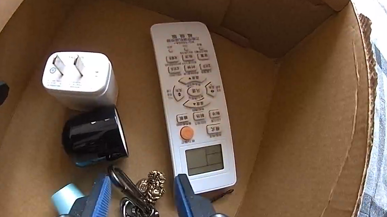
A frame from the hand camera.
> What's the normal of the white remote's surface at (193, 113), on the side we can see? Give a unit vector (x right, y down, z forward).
[0.25, -0.15, -0.96]
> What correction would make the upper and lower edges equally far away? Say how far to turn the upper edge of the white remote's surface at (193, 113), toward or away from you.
Turn it toward me by 7 degrees
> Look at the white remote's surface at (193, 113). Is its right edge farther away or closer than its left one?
Farther away
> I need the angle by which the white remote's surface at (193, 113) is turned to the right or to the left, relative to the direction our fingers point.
To the right by 1 degree
